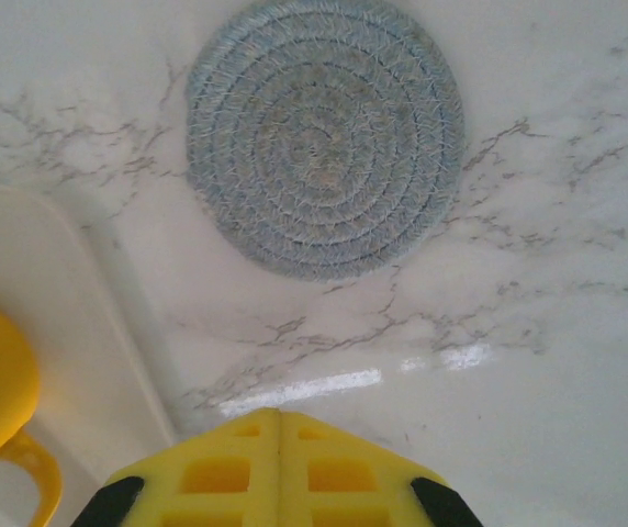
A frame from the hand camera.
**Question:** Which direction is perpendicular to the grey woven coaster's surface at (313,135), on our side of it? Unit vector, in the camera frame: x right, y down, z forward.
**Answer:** x=-0.05, y=0.26, z=-0.96

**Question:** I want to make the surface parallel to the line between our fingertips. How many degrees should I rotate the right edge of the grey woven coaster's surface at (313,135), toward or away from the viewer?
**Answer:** turn it away from the viewer by 7°

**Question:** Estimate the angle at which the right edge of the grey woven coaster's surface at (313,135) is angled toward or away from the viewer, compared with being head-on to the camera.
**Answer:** toward the viewer by 3°

